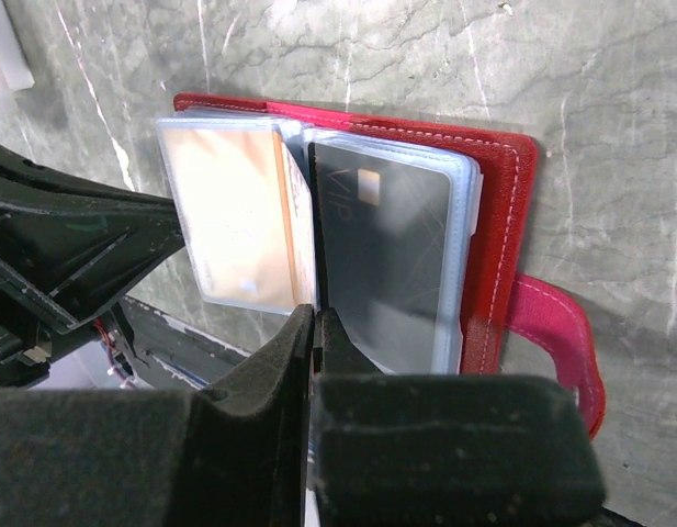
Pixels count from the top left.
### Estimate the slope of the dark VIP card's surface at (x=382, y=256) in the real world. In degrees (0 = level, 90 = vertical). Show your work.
Normal (right, down, forward): x=-0.66, y=0.42, z=-0.62
Up: x=-0.63, y=0.45, z=-0.63
Result: 3 degrees

